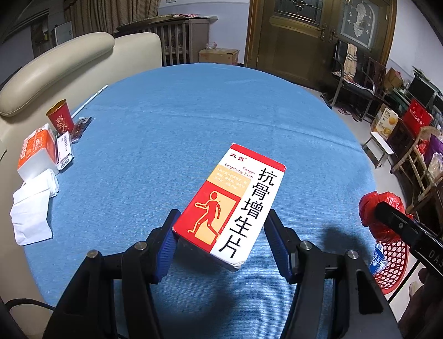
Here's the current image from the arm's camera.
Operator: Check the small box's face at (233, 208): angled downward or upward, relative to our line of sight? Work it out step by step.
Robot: Normal (right, down, forward): x=0.03, y=-0.58, z=-0.81
Result: up
